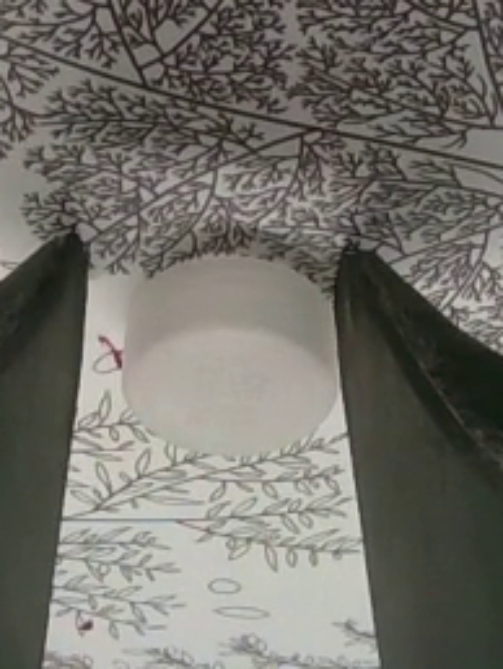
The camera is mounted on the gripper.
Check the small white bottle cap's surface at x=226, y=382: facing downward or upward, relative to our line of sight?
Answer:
down
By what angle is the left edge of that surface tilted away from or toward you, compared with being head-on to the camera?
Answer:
away by 3°
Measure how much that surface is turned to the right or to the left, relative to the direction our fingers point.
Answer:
left by 2°
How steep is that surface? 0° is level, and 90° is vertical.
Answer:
4°
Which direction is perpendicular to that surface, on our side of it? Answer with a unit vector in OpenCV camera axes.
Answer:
[-0.01, 0.71, -0.70]
